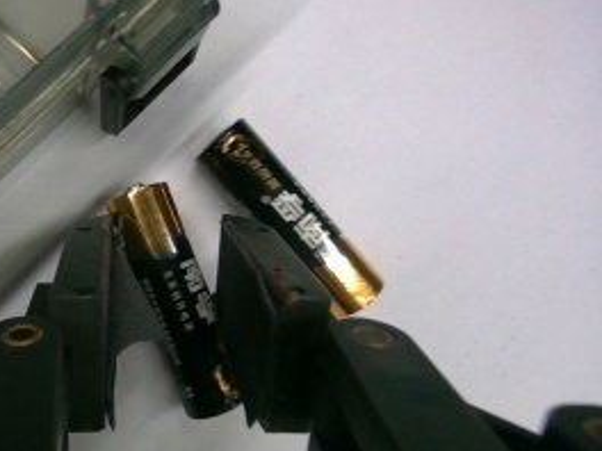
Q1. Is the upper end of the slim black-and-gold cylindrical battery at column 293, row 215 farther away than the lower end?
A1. No

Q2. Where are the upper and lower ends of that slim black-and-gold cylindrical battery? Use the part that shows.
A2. column 220, row 135 and column 371, row 302

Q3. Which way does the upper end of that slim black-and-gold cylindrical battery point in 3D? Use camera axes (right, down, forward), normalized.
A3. (-0.63, -0.74, -0.25)

